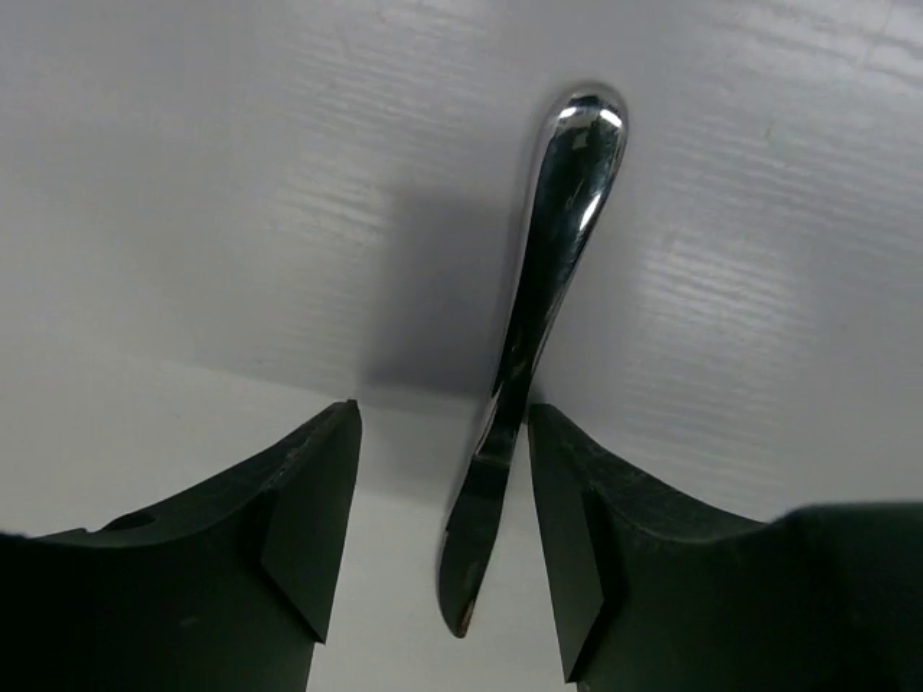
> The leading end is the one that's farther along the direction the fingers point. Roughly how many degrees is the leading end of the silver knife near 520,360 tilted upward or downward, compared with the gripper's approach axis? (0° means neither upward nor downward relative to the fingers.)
73° up.
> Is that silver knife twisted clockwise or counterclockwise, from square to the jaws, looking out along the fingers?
CW.
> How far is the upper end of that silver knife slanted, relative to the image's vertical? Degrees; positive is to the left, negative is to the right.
-16
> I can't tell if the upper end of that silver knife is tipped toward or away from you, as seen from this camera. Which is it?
Toward.
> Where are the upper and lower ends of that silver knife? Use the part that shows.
598,85 and 443,631
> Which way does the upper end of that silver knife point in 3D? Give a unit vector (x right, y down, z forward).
[0.17, -0.83, -0.54]
